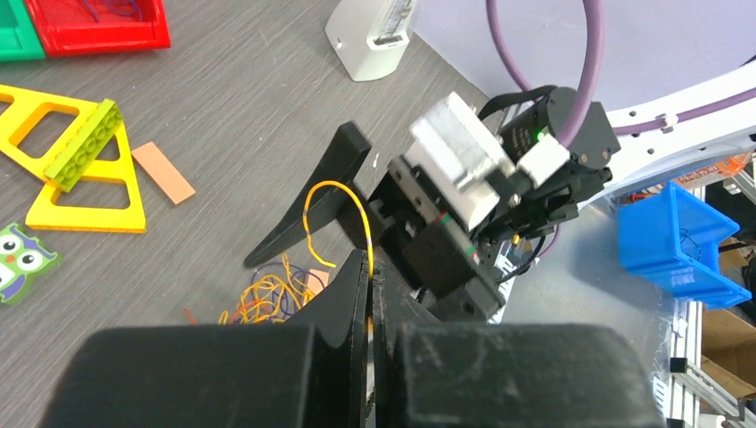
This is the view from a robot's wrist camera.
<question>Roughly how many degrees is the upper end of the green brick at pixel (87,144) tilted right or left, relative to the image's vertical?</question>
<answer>37 degrees right</answer>
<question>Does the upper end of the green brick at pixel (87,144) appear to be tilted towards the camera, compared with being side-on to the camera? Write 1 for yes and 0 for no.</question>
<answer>0</answer>
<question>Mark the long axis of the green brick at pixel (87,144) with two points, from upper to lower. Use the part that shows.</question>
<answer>(118,103) and (54,187)</answer>
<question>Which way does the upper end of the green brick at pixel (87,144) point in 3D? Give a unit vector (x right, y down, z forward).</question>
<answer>(0.32, -0.87, 0.39)</answer>
